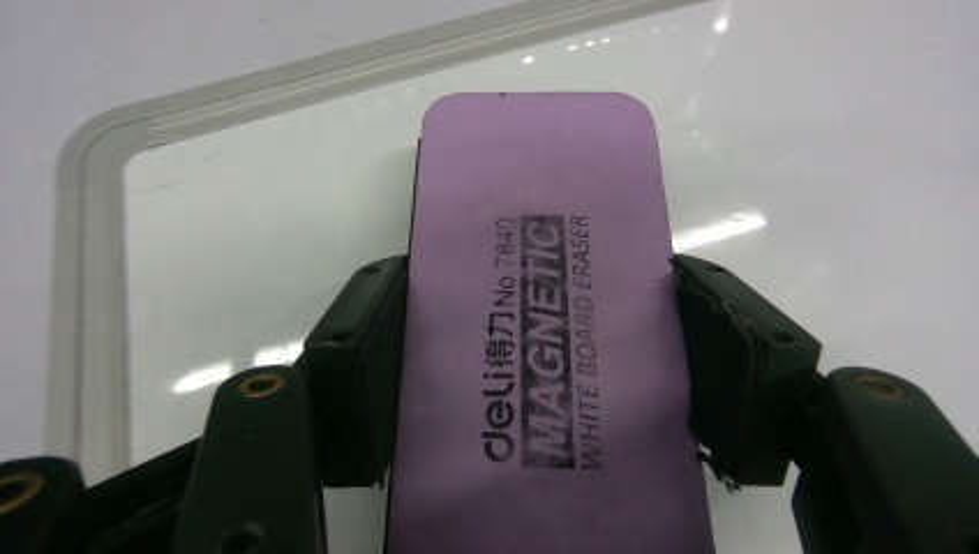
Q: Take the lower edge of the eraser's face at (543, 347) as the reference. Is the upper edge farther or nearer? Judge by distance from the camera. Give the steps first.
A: Normal (right, down, forward): (0.00, -0.38, -0.93)
Result: Farther
